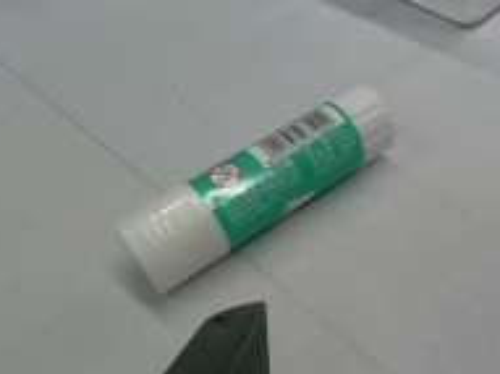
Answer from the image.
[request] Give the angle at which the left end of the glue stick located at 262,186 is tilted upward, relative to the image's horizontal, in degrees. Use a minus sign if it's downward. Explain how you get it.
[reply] Ends: left 135,264; right 387,110
Result: -31
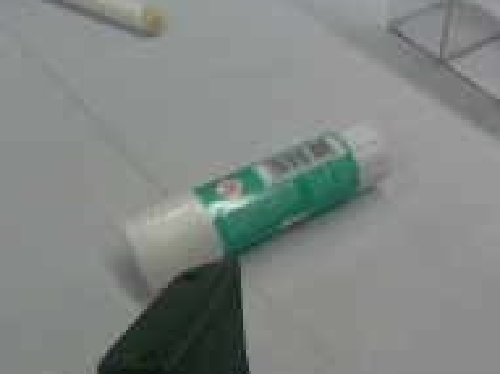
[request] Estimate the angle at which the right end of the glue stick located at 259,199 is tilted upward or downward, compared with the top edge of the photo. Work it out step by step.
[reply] Ends: right 386,145; left 125,257
Result: upward by 23°
